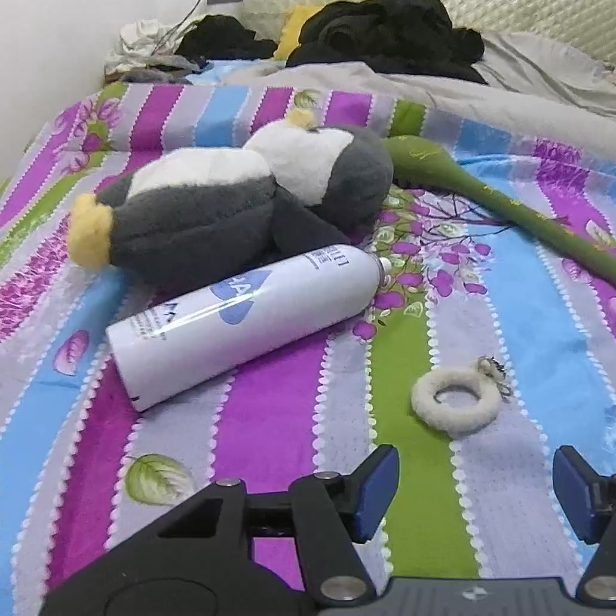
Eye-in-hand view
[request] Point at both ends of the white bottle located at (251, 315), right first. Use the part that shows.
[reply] (388, 262) and (120, 376)
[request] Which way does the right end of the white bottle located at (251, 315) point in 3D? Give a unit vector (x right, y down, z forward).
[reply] (0.84, -0.33, 0.42)
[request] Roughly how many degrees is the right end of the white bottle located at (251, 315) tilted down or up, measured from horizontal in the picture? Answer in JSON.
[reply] {"direction": "up", "degrees": 23}
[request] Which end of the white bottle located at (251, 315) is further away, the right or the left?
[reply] right
